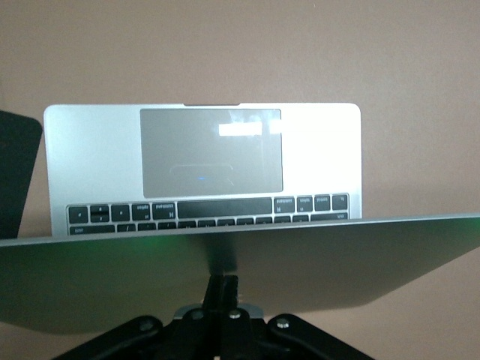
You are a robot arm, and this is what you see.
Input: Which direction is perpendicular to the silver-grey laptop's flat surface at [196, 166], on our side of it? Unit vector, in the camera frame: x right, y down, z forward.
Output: x=0.12, y=0.01, z=-0.99
